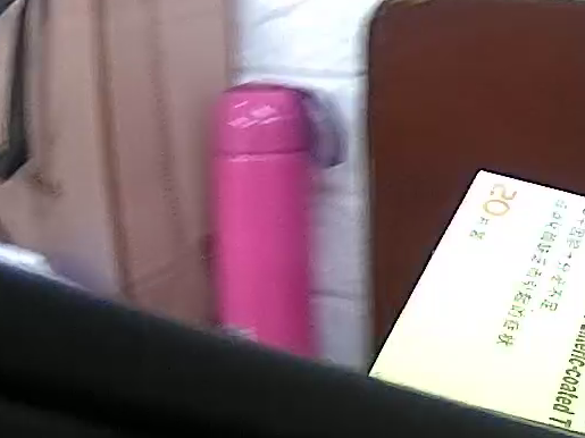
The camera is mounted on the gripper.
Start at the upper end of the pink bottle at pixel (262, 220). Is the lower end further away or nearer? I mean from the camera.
further away
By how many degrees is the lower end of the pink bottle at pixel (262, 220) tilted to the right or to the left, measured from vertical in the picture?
1° right
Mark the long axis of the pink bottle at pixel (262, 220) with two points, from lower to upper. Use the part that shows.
(266, 357) and (262, 83)
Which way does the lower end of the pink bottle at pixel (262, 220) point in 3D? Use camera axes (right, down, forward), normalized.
[0.01, 0.98, 0.19]
